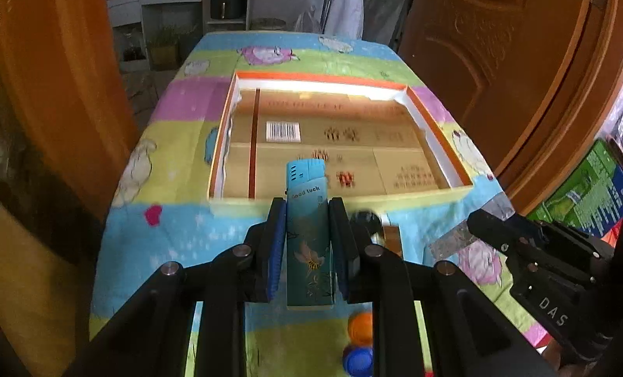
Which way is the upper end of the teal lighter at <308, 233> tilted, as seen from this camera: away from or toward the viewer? away from the viewer
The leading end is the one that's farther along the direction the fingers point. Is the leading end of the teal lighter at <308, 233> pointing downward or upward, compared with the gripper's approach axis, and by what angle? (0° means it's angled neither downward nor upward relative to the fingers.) 42° upward
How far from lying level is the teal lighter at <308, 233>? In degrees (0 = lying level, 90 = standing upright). 13°
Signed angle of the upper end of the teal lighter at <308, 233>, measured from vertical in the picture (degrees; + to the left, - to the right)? 2
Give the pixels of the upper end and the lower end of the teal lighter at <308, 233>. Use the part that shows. <305, 159> and <311, 306>
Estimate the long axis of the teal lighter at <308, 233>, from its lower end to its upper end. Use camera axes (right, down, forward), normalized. (-0.04, -0.93, 0.37)
